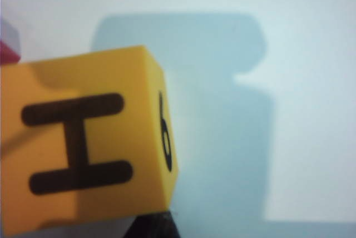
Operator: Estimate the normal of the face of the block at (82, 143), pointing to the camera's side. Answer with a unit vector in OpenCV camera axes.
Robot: x=-0.04, y=0.02, z=-1.00
